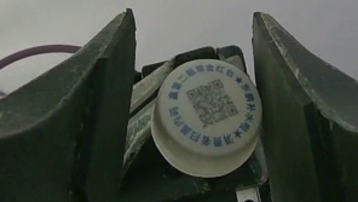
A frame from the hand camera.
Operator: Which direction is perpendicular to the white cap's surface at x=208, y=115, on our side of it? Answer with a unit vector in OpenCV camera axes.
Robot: (-0.02, -0.48, -0.88)
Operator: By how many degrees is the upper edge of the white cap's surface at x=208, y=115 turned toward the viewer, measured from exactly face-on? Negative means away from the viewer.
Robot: -27
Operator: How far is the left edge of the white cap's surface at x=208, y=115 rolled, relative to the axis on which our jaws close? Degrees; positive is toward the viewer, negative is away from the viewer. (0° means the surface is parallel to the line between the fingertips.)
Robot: 1
